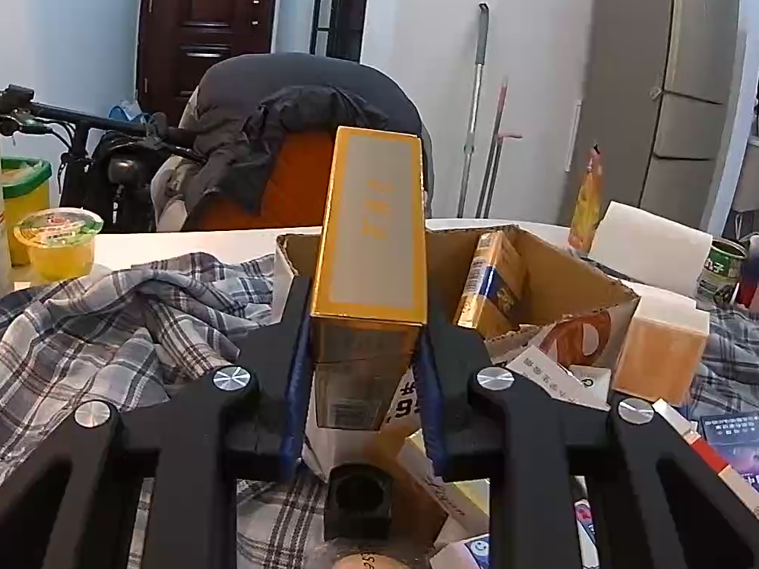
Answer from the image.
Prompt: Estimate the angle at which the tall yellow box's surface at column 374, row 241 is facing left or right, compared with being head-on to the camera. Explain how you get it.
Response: Normal (right, down, forward): x=0.14, y=-0.50, z=-0.86
Result: right by 9°

